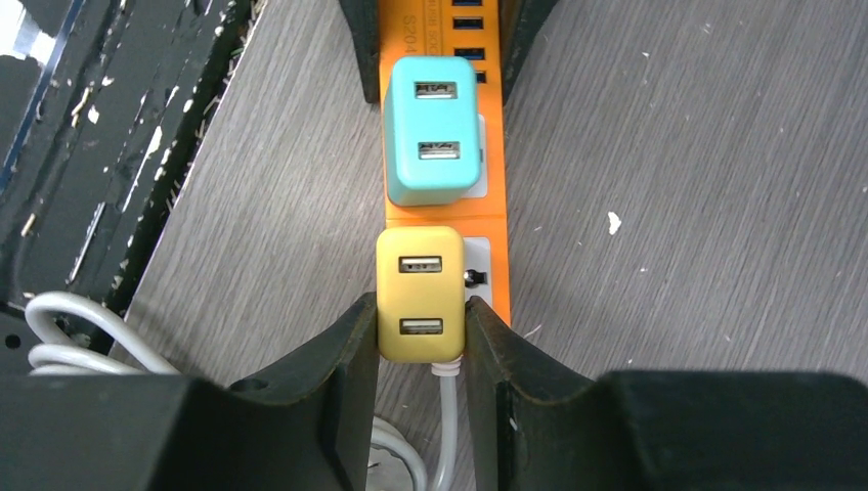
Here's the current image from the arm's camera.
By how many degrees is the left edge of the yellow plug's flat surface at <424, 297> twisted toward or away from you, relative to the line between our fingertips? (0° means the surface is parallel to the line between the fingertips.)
3 deg toward me

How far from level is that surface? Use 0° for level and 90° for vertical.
2 deg

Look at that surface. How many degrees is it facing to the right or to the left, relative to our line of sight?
3 deg to the right

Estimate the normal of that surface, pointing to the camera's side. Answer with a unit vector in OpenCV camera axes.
[0.07, 0.04, -1.00]

